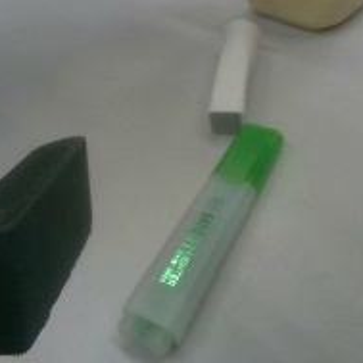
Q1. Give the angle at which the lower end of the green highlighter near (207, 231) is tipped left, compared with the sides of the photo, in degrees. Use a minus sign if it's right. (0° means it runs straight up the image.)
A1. 30

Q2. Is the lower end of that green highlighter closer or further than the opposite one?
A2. closer

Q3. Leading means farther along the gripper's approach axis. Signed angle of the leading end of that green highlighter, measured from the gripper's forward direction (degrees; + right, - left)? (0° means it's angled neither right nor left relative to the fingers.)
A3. 30

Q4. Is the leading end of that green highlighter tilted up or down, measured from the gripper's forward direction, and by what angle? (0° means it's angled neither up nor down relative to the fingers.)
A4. up by 27 deg

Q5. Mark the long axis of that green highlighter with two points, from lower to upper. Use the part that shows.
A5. (139, 348) and (268, 126)

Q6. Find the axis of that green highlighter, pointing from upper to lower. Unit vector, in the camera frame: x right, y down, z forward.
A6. (-0.49, 0.69, -0.54)

